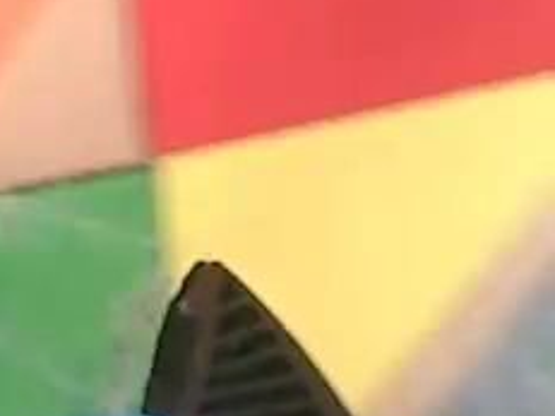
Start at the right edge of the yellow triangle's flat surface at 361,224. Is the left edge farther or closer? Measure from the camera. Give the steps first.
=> Normal (right, down, forward): x=0.47, y=0.32, z=-0.82
Result: closer
